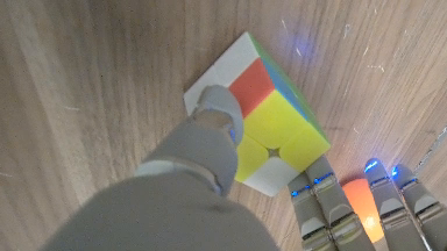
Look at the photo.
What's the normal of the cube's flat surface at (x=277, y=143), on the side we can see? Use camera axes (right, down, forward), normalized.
x=0.07, y=0.57, z=-0.82
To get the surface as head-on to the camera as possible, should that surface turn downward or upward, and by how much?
Turn it 38° up.
